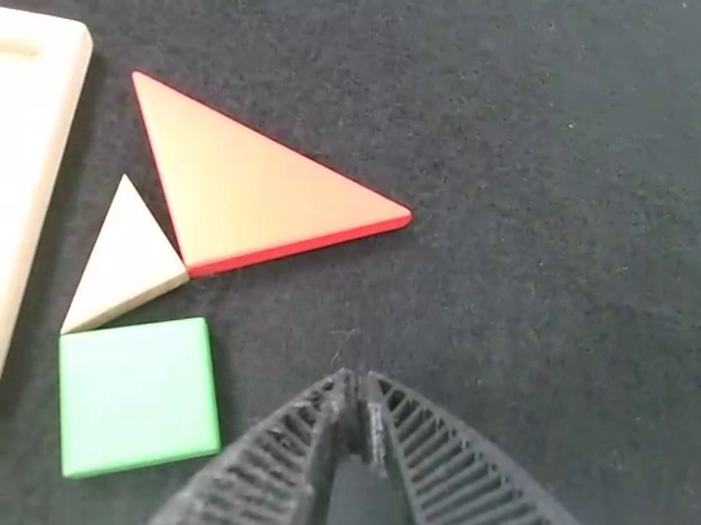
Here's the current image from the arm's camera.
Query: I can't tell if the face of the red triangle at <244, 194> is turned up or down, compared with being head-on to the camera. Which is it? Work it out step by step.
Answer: Normal (right, down, forward): (0.12, -0.37, -0.92)
Result: Up
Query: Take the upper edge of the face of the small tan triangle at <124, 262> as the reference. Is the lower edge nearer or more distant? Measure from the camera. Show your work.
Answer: Normal (right, down, forward): (0.14, -0.39, -0.91)
Result: Nearer
